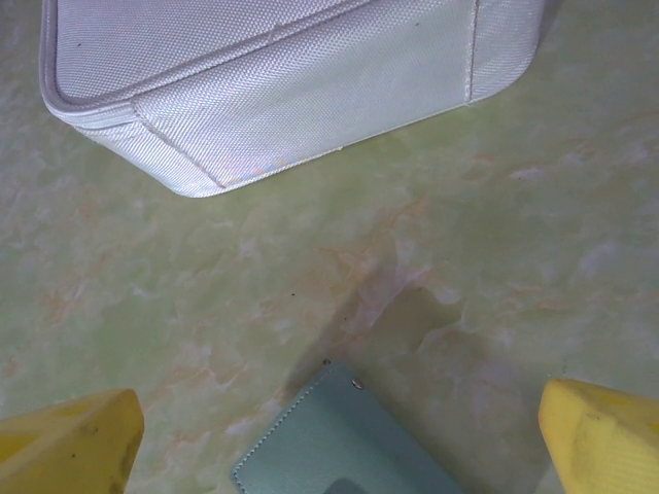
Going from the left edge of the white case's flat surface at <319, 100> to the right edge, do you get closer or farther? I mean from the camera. farther
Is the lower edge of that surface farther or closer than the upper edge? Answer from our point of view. farther
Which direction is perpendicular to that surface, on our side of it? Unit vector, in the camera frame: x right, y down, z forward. [0.21, 0.91, -0.35]
